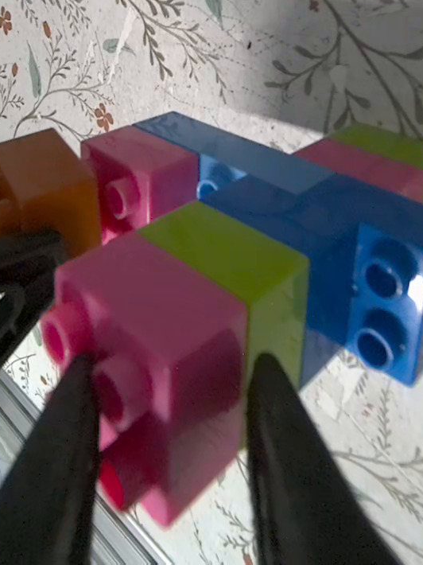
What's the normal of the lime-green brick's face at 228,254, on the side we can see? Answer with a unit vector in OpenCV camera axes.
(0.05, -0.81, -0.59)
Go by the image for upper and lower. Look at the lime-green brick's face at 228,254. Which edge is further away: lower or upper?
upper
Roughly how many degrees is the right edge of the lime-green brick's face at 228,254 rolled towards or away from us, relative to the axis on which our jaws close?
away by 1°
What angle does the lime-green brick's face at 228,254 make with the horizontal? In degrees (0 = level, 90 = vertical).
89°
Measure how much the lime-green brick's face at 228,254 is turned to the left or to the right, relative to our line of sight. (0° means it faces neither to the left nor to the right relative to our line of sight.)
right by 7°
